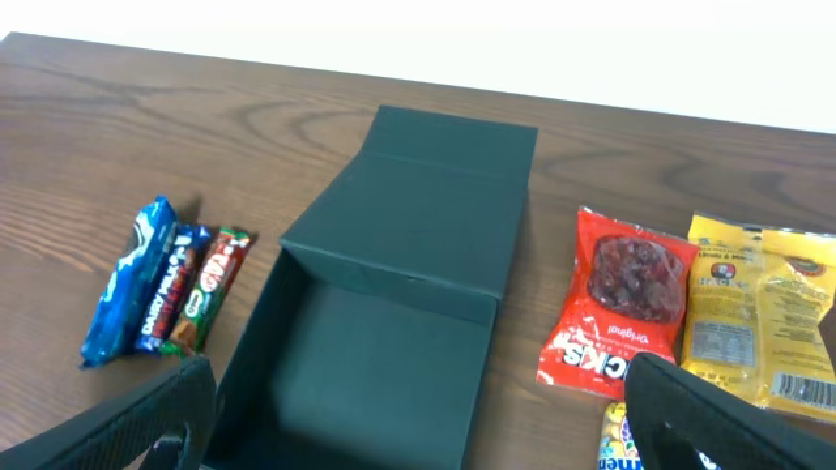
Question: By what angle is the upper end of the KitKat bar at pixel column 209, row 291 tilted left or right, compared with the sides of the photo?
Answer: 25 deg right

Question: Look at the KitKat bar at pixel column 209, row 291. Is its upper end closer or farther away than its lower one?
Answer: Farther away

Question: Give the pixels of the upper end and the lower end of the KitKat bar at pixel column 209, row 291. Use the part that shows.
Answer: column 238, row 229 and column 178, row 358

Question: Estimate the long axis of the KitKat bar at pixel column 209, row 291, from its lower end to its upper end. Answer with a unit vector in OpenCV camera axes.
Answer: [0.23, -0.88, 0.42]

